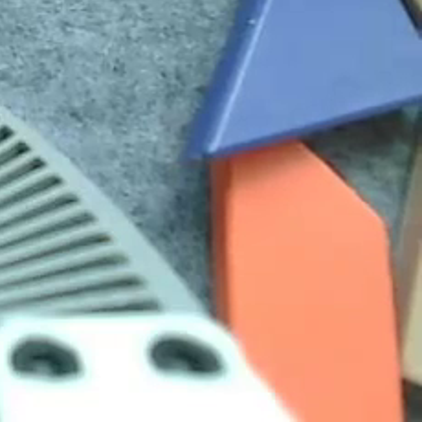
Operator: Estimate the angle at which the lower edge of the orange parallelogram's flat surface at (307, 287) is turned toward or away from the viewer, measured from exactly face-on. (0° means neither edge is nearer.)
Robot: 6° toward the viewer
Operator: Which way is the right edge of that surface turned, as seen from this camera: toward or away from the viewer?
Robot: away from the viewer
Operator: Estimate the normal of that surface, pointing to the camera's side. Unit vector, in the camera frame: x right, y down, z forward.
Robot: (0.29, -0.16, -0.94)
